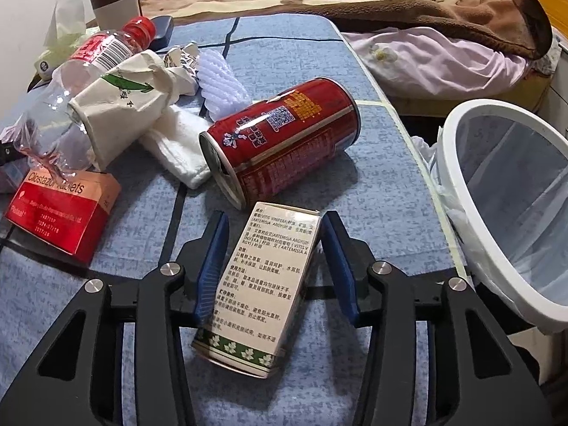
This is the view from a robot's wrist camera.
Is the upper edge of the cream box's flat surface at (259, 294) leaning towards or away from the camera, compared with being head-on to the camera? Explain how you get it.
Normal (right, down, forward): [-0.04, -0.53, -0.85]
Result: Away from the camera

